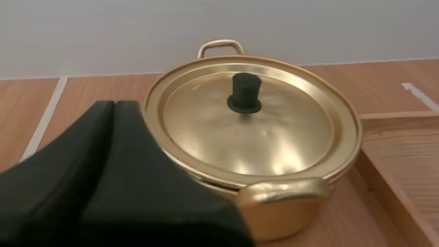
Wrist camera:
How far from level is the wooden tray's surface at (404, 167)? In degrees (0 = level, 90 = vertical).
0°.

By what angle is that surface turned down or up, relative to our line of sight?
Up by 51°.

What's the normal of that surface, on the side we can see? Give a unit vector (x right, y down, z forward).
(0.02, -0.80, -0.60)

